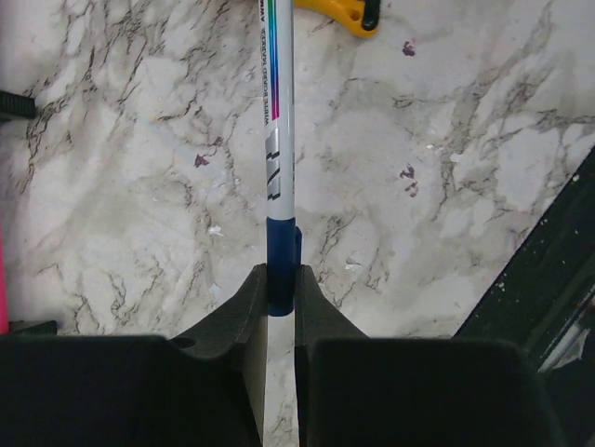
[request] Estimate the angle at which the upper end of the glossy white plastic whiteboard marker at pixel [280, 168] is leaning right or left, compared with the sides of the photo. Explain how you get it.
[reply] Ends: upper [276, 0]; lower [284, 316]
Result: left by 1 degree
